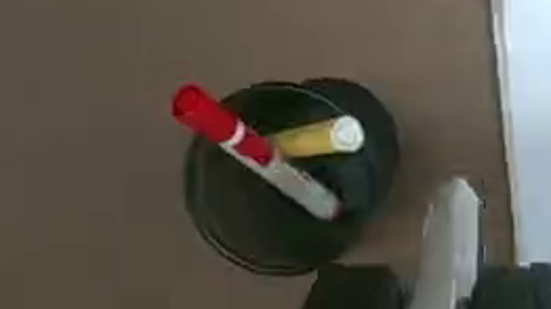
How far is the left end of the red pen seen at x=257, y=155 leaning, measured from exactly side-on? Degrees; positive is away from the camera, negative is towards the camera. -46
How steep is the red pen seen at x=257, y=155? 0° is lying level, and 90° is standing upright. 51°
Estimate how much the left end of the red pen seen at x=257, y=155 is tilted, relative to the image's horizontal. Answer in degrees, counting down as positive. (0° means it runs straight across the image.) -37
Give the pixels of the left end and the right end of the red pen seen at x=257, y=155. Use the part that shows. x=175, y=93 and x=336, y=214
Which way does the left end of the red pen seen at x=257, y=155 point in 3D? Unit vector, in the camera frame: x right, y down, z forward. [-0.54, -0.43, -0.72]
